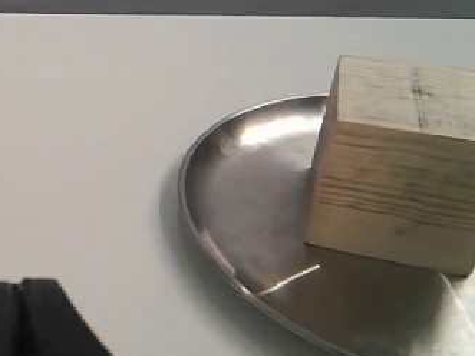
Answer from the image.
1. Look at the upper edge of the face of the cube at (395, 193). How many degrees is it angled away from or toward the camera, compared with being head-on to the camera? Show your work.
Normal (right, down, forward): x=-0.12, y=0.52, z=-0.85
Result: 32° toward
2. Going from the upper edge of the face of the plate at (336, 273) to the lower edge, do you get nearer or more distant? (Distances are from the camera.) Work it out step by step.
Normal (right, down, forward): x=0.17, y=-0.81, z=-0.56
Result: nearer
